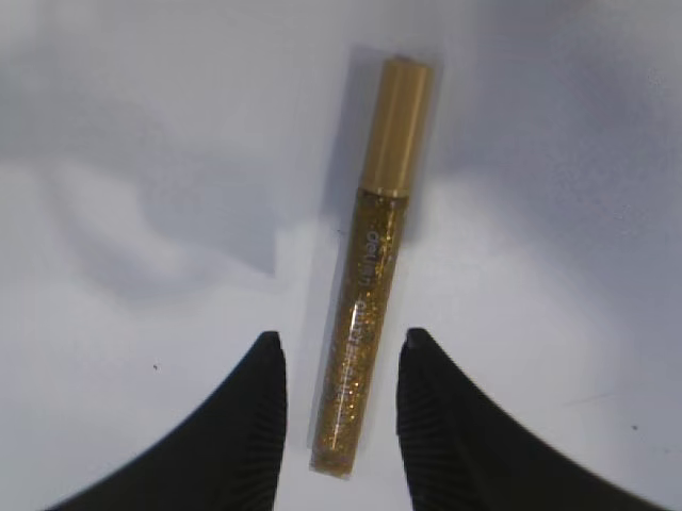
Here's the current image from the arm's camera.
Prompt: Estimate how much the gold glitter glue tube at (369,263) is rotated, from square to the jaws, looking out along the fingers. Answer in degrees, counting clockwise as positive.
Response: 9

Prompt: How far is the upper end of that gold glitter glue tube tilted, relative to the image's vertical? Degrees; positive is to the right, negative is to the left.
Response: 11

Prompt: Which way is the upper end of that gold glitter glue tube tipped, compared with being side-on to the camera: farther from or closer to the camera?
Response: Closer

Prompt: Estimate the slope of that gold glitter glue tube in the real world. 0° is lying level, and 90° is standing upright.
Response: 1 deg

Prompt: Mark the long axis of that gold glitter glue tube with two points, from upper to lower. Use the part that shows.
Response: (409,59) and (329,474)

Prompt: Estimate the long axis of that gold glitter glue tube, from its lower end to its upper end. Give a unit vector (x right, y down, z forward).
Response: x=0.16, y=-0.91, z=-0.39

